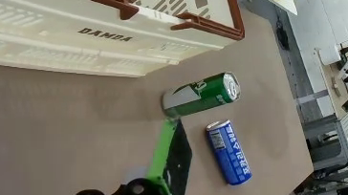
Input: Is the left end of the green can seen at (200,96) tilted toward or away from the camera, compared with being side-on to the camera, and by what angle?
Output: away from the camera by 31°
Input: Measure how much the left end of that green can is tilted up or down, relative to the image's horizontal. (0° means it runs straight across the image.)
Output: down by 18°
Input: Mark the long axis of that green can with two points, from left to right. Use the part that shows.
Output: (163,108) and (238,83)
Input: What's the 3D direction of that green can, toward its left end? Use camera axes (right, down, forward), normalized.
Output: x=-0.78, y=0.27, z=0.57
